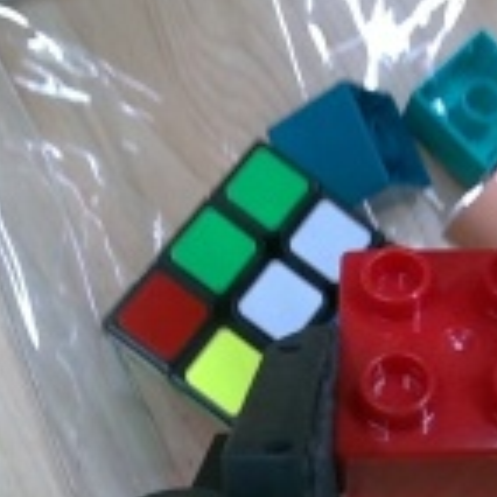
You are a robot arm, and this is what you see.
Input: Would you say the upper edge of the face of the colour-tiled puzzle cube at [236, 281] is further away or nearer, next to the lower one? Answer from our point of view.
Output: further away
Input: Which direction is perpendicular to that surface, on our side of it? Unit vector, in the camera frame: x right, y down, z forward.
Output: (0.00, -0.26, -0.97)
